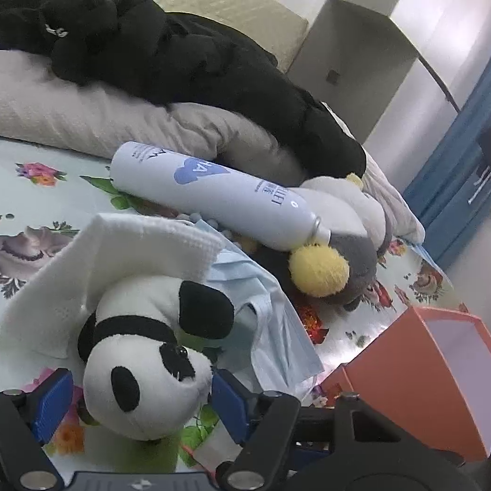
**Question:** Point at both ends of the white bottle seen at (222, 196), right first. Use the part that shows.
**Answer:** (329, 240) and (111, 161)

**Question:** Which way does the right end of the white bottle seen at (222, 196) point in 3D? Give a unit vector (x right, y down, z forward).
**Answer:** x=0.91, y=0.37, z=-0.16

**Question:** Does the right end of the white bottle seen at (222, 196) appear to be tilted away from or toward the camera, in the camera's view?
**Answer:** toward

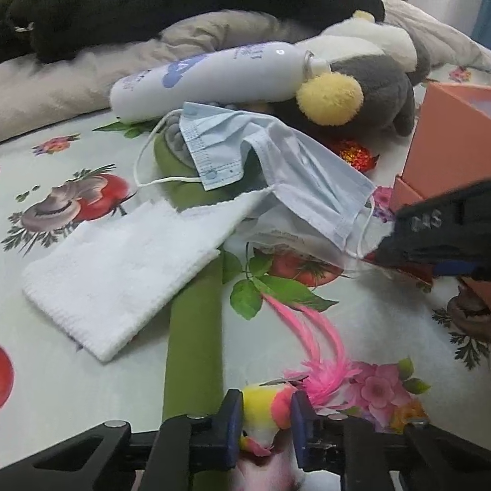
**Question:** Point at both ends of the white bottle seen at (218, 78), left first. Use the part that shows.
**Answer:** (110, 106) and (329, 65)

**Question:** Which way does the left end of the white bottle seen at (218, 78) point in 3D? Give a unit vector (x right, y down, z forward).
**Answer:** x=-0.92, y=-0.02, z=0.40

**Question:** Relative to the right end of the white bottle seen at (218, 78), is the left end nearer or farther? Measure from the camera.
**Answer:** farther

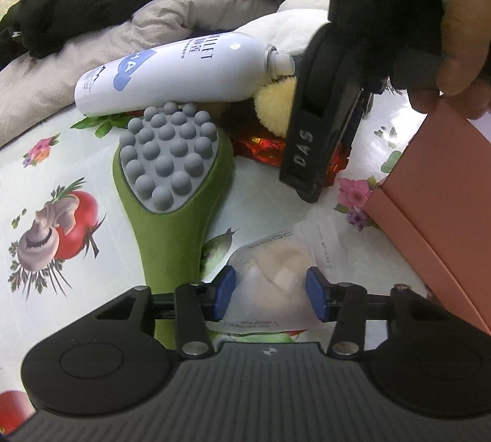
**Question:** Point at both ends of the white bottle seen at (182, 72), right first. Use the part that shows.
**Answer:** (294, 63) and (75, 102)

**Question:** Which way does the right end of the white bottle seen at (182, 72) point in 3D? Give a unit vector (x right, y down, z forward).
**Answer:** x=0.96, y=0.09, z=-0.28

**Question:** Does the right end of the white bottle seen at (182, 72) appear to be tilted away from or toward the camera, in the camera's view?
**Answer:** toward

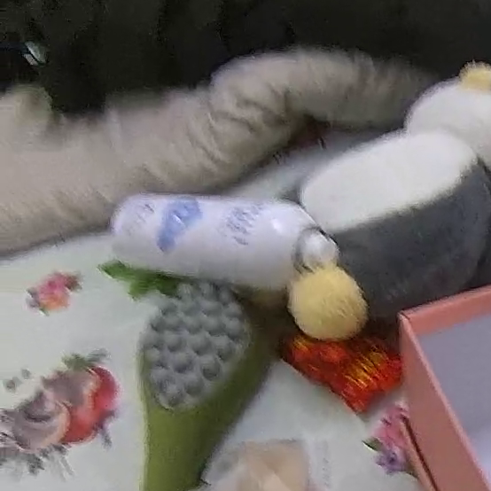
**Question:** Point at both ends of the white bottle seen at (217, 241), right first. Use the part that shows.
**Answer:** (327, 252) and (109, 232)

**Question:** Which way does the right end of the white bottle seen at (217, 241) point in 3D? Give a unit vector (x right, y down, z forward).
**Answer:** x=0.73, y=0.08, z=-0.68

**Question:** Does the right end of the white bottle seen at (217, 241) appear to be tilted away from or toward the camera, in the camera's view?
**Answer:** toward

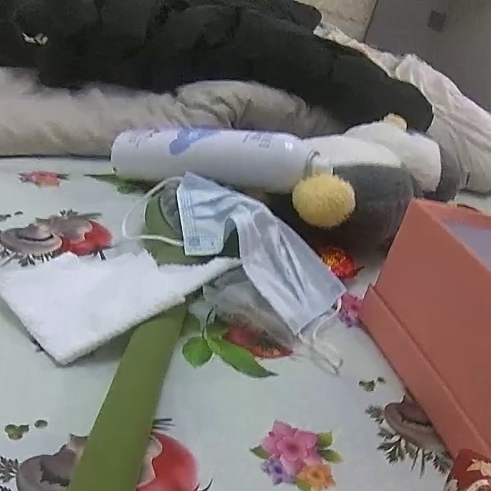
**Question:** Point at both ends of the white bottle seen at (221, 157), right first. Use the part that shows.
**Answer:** (330, 167) and (110, 155)

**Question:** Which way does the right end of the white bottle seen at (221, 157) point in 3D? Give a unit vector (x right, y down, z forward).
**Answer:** x=0.91, y=0.14, z=-0.40

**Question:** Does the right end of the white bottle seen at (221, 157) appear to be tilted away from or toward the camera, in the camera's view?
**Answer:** toward

